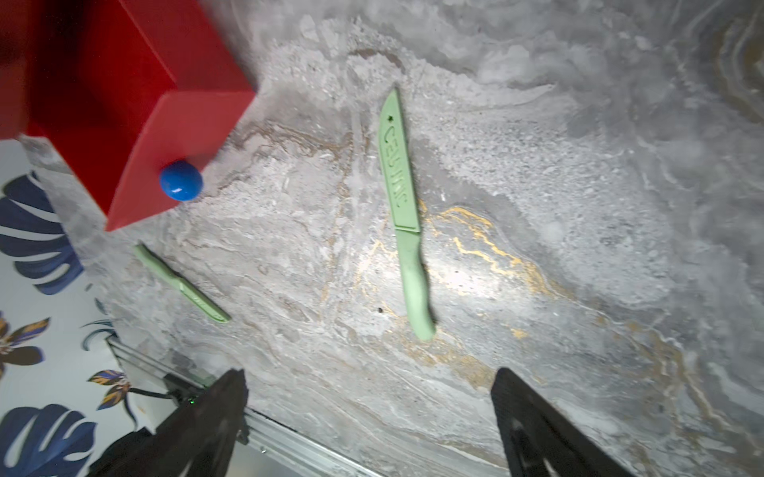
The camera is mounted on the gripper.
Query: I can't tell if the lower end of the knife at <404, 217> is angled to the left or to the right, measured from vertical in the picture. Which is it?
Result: right
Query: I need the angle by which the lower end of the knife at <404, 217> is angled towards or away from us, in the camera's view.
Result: 20 degrees away
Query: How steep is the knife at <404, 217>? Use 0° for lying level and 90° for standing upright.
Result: 0 degrees
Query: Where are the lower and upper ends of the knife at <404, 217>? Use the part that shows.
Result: <422, 341> and <385, 90>
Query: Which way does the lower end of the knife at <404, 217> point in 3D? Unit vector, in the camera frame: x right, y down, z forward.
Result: [0.18, 0.92, 0.34]
